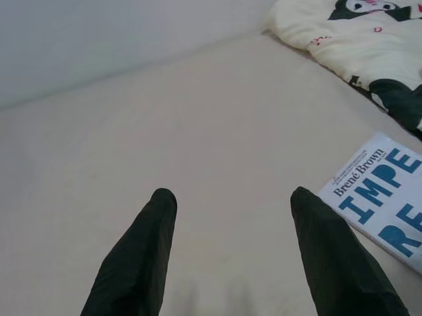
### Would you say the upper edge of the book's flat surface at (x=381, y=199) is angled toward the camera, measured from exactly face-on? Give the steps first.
Normal (right, down, forward): [-0.35, -0.55, -0.76]
Result: no

